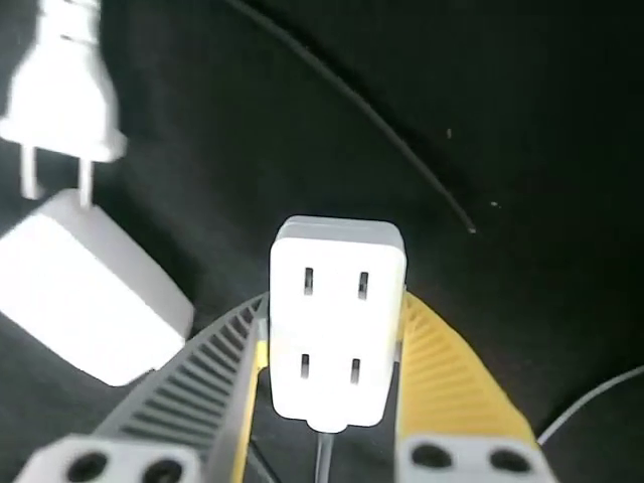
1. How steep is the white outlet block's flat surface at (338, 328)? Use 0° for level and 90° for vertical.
9 degrees
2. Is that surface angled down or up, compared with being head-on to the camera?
Down
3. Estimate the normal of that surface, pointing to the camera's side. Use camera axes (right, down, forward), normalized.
x=-0.04, y=0.42, z=-0.90
